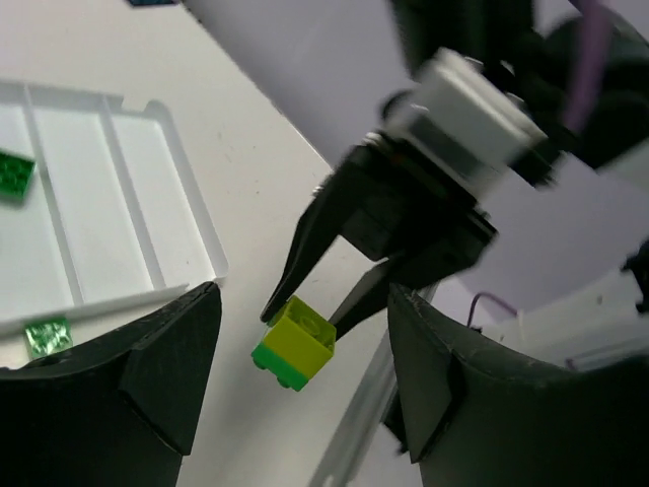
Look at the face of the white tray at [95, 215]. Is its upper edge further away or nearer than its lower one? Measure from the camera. further away
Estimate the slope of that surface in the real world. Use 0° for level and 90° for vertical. 0°
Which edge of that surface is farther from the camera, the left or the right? right
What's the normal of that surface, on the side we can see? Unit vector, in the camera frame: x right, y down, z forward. [0.61, -0.46, -0.65]
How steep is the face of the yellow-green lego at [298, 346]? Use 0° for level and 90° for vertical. 59°
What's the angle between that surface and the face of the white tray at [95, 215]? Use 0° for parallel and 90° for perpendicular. 59°
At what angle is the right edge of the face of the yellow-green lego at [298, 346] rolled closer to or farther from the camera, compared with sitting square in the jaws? 3° closer
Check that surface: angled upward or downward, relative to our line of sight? down
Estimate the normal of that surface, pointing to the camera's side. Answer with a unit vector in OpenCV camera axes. [-0.05, 0.20, -0.98]
